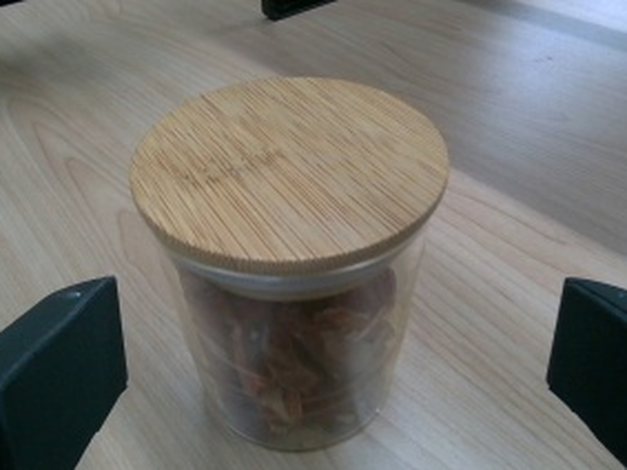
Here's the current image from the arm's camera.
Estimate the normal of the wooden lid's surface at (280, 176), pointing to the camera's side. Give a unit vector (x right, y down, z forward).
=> x=-0.02, y=-0.72, z=-0.69
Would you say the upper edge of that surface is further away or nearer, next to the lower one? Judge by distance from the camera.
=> further away
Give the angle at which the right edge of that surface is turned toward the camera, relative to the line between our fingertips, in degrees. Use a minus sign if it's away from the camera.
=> 3
